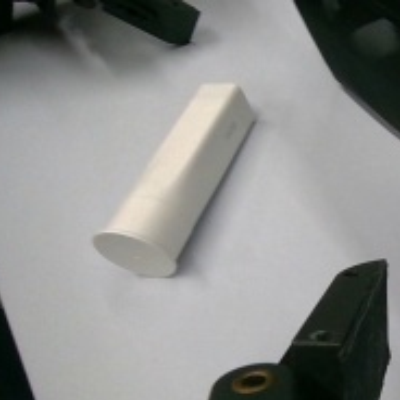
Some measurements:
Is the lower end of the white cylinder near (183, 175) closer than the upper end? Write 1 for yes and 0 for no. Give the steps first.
Ends: lower (128, 269); upper (237, 86)
Axis, upper to lower (right, down, forward): [-0.39, 0.75, -0.53]
Result: 1
